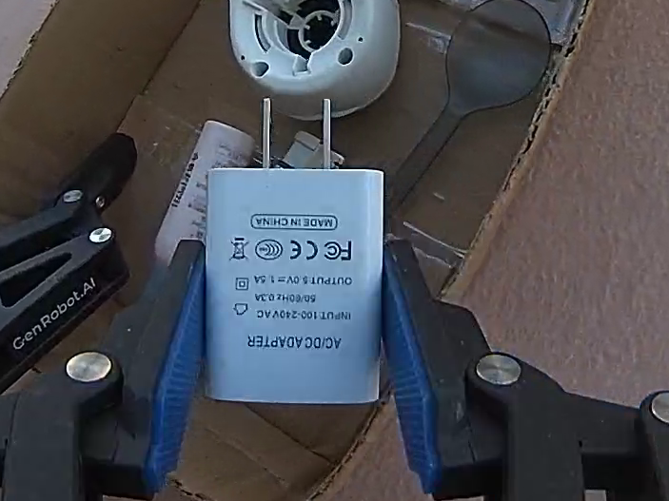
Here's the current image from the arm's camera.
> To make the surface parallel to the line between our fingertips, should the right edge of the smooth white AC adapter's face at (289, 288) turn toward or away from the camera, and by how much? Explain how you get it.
Normal (right, down, forward): (0.04, 0.01, -1.00)
Line between the fingertips: (1.00, -0.01, 0.08)
Result: Turn it 2° away from the camera.
